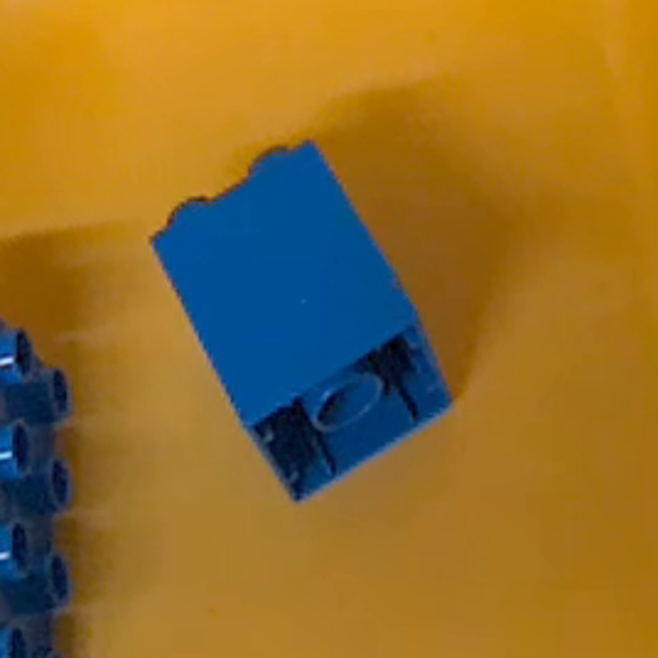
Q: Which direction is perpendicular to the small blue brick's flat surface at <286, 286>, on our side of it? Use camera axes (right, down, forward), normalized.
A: (-0.26, -0.42, -0.87)
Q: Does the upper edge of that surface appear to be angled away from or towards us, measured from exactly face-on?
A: Away
